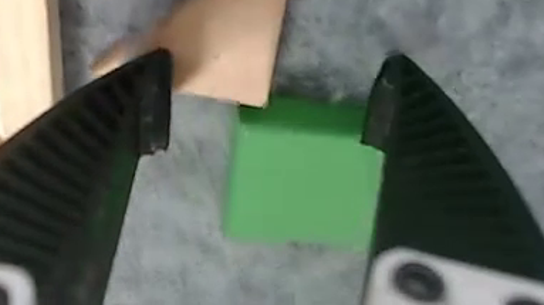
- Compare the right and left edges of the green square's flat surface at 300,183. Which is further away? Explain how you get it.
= Normal (right, down, forward): x=0.10, y=0.72, z=-0.69
Result: Right.
